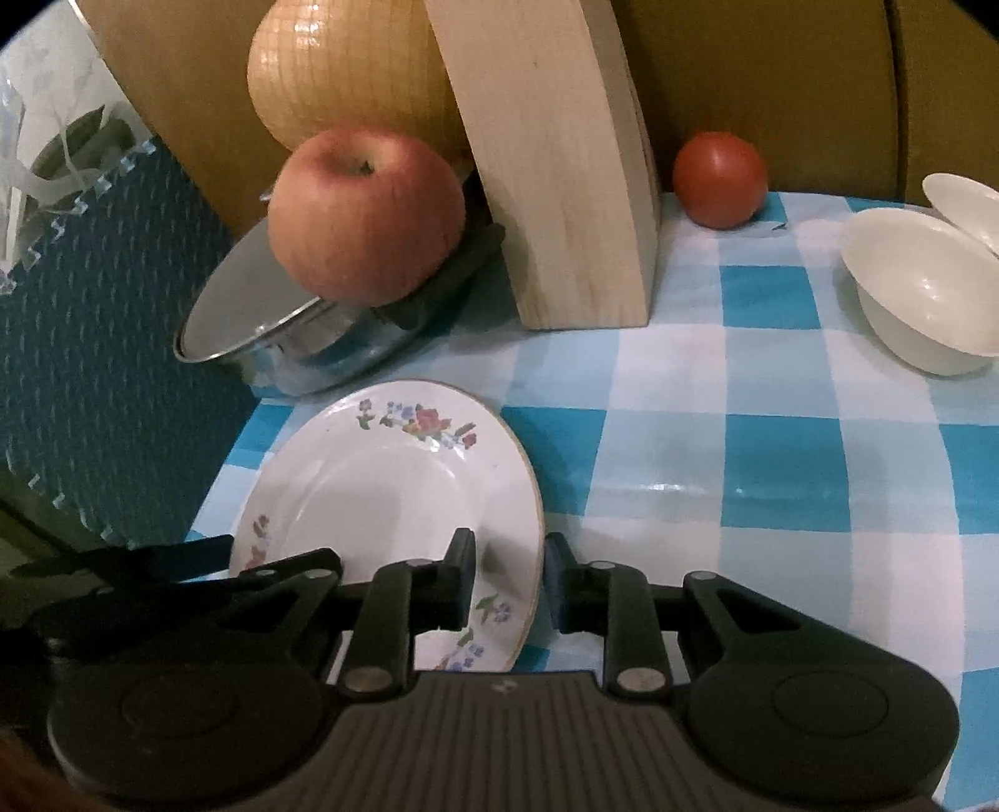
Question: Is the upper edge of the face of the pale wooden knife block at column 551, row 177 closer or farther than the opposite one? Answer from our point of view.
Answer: closer

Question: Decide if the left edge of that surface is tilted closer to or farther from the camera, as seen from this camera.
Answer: farther from the camera

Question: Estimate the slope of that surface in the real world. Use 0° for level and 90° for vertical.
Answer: 77 degrees

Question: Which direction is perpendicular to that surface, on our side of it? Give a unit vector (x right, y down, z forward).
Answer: x=-0.33, y=0.64, z=-0.70

